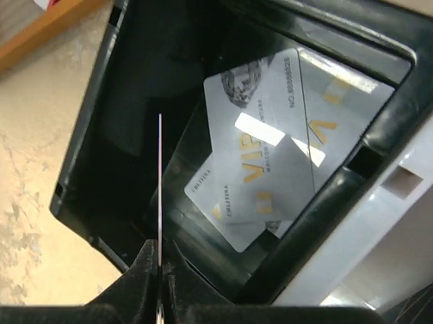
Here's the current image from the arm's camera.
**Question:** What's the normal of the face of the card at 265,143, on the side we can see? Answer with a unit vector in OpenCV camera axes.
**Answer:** (-0.49, 0.02, -0.87)

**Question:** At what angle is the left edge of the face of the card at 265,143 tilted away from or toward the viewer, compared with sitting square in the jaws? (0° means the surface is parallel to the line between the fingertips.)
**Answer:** 38° away

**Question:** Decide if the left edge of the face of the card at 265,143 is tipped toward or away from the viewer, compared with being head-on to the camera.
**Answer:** away

